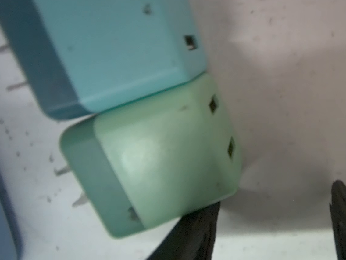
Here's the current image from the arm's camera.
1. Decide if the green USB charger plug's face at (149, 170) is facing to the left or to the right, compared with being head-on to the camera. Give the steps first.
Normal (right, down, forward): [-0.33, 0.39, -0.86]
Result: left
